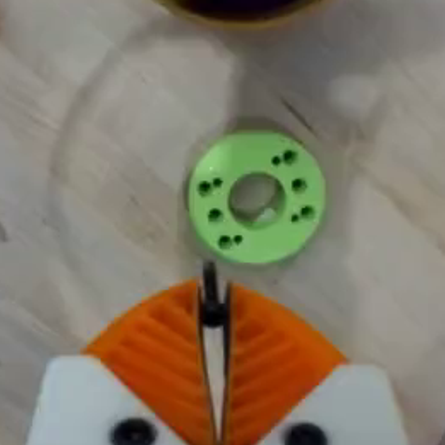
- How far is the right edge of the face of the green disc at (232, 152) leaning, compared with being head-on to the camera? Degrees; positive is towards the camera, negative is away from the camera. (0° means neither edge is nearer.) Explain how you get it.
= Normal (right, down, forward): [0.04, 0.25, -0.97]
Result: -3
